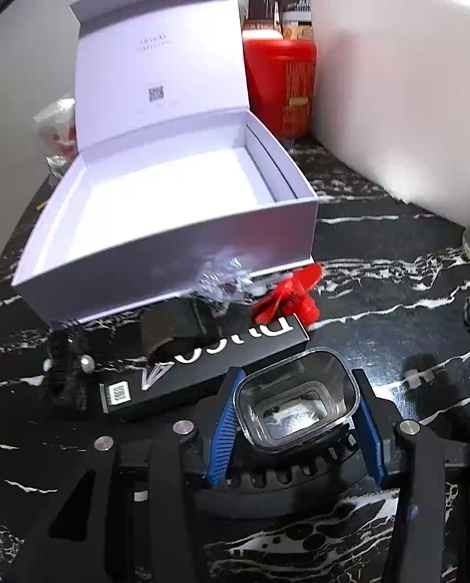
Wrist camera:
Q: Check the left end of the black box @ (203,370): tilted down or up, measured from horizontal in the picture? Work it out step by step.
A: Ends: left (104,412); right (303,325)
Result: Down.
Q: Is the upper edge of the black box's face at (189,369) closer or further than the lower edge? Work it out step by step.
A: Normal (right, down, forward): x=-0.12, y=-0.56, z=-0.82
Result: Further.
